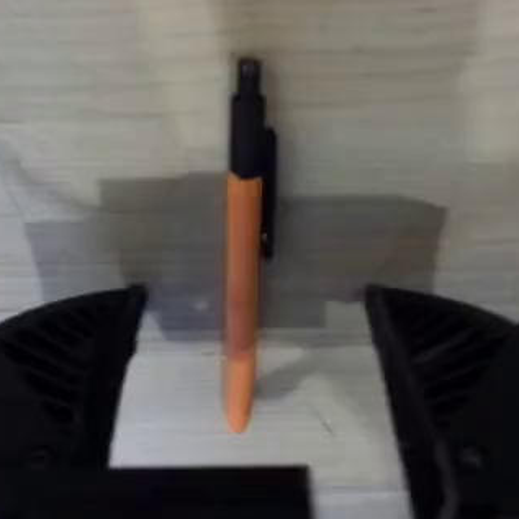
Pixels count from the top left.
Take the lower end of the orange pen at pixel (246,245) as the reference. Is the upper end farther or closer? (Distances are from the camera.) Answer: Closer
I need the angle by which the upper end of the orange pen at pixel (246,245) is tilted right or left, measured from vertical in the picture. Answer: Right by 3°
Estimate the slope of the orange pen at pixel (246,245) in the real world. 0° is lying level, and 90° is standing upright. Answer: 3°
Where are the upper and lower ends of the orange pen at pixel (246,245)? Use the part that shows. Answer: (257,59) and (235,431)
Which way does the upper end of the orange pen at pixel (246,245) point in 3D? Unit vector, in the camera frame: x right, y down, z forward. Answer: [0.06, -0.85, -0.52]
